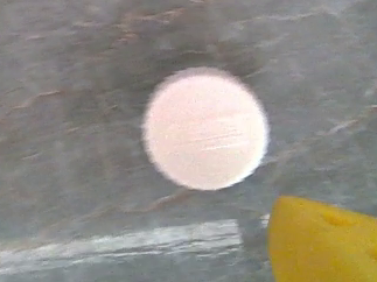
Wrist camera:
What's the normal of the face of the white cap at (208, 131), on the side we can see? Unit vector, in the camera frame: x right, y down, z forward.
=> x=0.01, y=0.30, z=-0.95
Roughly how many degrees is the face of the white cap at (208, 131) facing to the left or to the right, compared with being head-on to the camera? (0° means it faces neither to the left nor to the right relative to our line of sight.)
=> 3 deg to the right
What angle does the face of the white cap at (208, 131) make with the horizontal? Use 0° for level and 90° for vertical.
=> 2 deg
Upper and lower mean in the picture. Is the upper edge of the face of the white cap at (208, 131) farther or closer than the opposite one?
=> Closer
